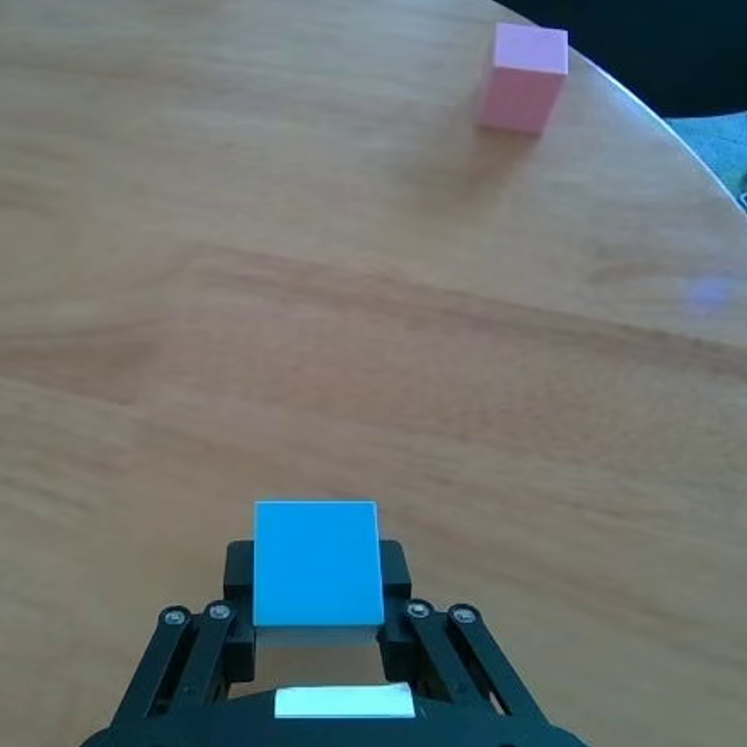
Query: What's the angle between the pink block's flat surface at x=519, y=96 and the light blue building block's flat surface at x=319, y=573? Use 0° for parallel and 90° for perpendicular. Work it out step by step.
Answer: Normal (right, down, forward): (-0.15, 0.86, -0.49)
Other normal: (0.10, -0.59, -0.80)
Result: 83 deg
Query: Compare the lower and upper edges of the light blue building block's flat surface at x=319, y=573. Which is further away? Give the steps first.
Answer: Normal (right, down, forward): (0.10, -0.59, -0.80)
Result: upper
